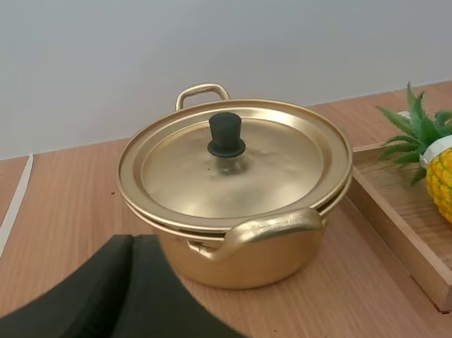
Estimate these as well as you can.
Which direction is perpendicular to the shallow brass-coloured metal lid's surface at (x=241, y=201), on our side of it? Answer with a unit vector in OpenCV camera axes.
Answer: [-0.09, -0.83, -0.55]
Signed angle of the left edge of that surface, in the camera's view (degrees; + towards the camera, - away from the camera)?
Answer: -6
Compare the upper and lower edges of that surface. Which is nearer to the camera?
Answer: Lower
